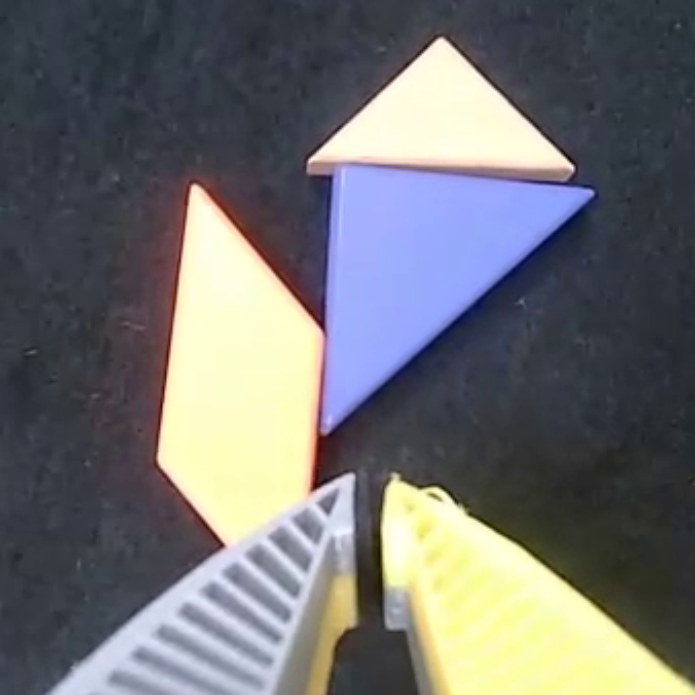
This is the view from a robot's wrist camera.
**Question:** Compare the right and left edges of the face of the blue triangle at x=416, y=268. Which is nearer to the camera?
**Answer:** Left

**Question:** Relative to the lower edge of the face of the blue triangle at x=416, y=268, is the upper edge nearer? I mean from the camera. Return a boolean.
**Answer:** False

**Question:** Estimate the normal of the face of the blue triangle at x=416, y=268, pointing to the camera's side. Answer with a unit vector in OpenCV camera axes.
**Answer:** (0.08, -0.16, -0.98)

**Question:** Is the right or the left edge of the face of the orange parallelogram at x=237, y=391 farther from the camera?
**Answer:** Left

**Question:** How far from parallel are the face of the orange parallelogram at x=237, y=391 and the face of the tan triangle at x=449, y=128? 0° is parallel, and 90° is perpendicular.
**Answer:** 10°

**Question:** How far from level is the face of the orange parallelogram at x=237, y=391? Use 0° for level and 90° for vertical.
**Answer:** 13°

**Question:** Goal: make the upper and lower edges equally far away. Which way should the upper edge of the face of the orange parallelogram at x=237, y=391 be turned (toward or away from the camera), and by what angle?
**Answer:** Turn it toward the camera by 1°

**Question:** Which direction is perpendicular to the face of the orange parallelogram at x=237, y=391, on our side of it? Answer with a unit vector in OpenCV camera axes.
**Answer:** (-0.14, -0.07, -0.99)

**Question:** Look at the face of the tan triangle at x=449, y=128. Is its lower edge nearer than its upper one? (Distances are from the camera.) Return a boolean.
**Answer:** True

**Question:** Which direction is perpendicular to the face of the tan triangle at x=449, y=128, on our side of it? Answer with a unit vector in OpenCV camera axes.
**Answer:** (0.03, -0.13, -0.99)

